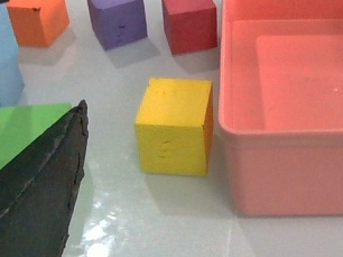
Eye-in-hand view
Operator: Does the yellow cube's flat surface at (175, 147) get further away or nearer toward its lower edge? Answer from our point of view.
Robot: further away
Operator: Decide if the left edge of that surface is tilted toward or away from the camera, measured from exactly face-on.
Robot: away
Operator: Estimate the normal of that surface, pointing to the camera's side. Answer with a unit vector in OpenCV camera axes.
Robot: (-0.21, 0.70, -0.68)
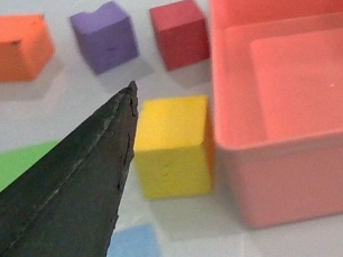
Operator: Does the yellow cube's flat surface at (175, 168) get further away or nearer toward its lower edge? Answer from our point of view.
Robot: further away
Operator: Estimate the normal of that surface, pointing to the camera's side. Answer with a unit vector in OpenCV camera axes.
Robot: (-0.12, 0.71, -0.70)
